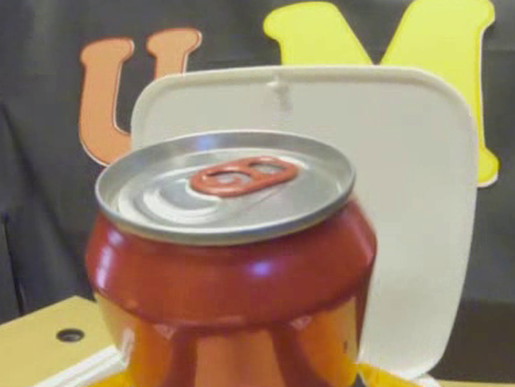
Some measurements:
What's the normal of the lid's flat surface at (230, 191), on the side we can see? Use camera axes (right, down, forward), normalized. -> (-0.04, -0.85, -0.52)
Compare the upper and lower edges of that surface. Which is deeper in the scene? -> Upper.
